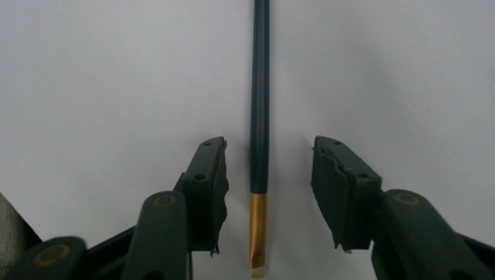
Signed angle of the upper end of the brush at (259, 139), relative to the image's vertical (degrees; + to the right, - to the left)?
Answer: 1
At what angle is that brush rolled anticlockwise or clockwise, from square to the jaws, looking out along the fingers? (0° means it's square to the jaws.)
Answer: 0°
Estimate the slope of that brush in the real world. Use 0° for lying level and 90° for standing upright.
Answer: 1°
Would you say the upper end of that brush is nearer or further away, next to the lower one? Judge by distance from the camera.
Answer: nearer
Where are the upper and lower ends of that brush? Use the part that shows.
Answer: (262, 0) and (257, 278)
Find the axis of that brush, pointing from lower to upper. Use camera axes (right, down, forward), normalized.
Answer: x=0.01, y=-0.99, z=-0.11
